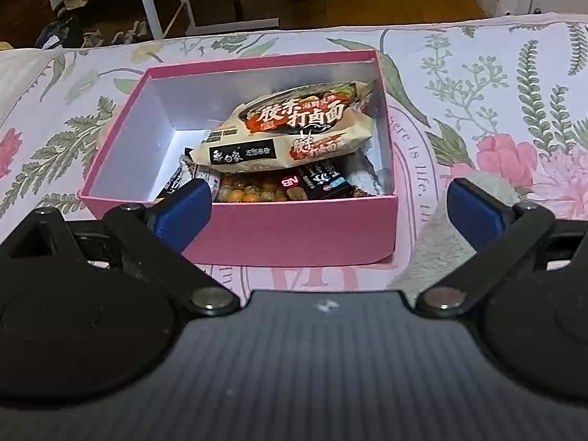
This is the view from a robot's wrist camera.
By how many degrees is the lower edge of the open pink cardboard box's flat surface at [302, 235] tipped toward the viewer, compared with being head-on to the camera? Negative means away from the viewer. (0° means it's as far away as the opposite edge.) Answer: -59
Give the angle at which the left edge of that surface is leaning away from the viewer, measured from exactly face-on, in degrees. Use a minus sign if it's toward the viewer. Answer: 5
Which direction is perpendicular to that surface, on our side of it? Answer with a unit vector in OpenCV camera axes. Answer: x=-0.06, y=0.84, z=-0.55
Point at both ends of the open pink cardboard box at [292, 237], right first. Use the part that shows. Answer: [400, 228] and [184, 238]
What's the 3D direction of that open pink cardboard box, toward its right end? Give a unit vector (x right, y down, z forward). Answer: x=0.98, y=-0.06, z=-0.20
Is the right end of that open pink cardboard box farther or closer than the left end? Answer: Closer.
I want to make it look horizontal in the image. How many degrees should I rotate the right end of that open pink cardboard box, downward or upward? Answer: Turn it downward by 3 degrees.
